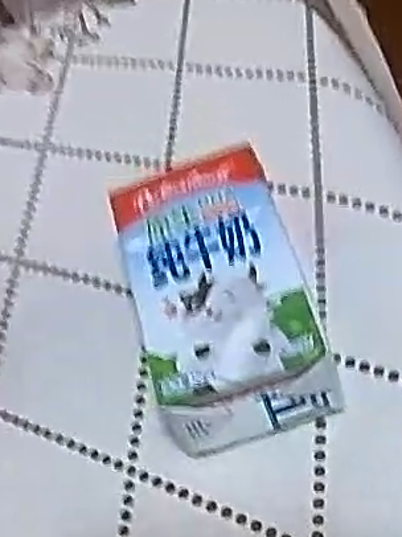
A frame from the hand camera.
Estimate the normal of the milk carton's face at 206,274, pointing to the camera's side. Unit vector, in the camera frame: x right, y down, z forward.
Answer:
[-0.28, -0.61, -0.74]
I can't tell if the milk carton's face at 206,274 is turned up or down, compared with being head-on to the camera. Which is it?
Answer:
Up.
